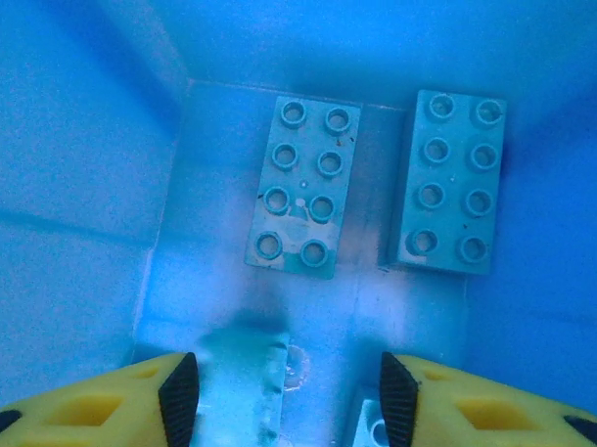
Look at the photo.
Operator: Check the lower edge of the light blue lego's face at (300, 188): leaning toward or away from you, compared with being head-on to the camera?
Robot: toward
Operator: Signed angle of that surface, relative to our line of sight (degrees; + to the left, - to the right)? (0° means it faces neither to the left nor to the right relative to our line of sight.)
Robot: 1
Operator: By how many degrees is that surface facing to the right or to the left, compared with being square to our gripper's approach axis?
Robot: 3° left
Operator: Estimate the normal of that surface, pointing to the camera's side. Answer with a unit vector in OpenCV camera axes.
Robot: [-0.03, -0.15, -0.99]
